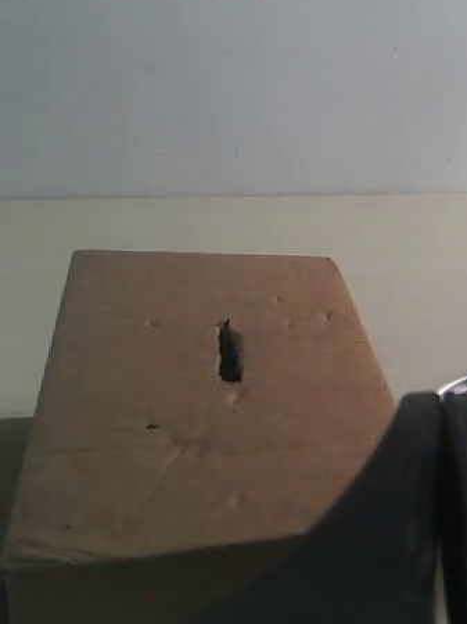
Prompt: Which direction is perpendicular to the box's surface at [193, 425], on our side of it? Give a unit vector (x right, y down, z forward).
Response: x=0.06, y=-0.84, z=-0.54

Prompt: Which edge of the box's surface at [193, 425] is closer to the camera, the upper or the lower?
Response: lower

